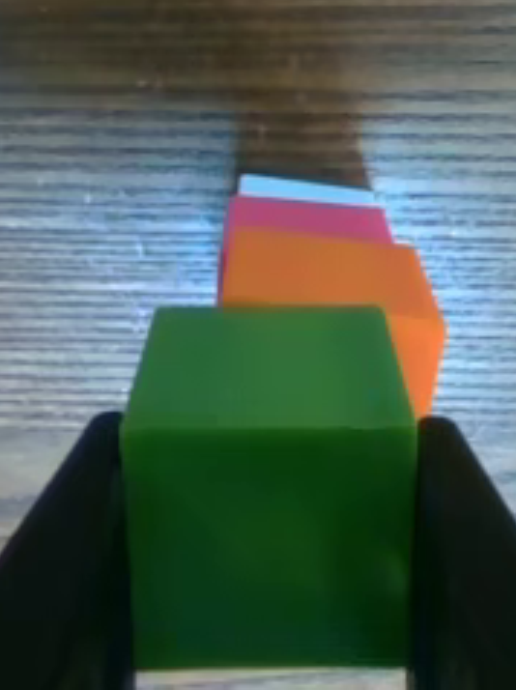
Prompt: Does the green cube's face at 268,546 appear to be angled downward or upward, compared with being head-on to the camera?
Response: Down

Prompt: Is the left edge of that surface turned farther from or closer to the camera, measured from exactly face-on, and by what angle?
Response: 0 degrees

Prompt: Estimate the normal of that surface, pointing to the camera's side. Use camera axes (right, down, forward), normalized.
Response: [-0.01, 0.28, -0.96]

